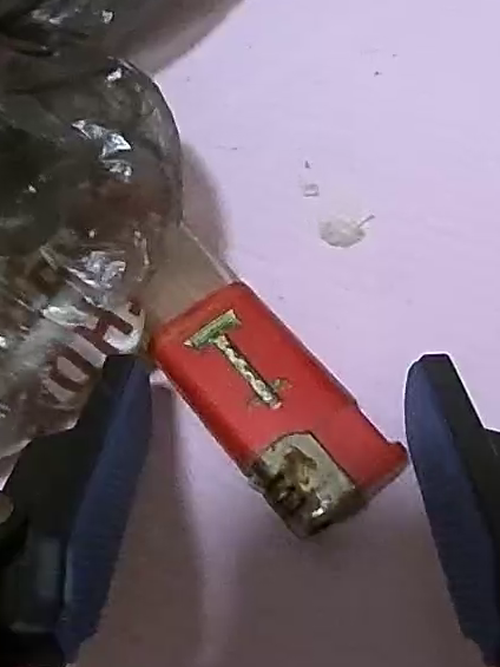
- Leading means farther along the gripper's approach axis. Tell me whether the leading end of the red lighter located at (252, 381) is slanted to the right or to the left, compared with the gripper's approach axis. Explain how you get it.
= Ends: upper (150, 250); lower (358, 507)
Axis, lower to upper (right, down, forward): [-0.58, -0.70, 0.43]
Fingers: [0.02, -0.45, 0.89]
Result: to the left
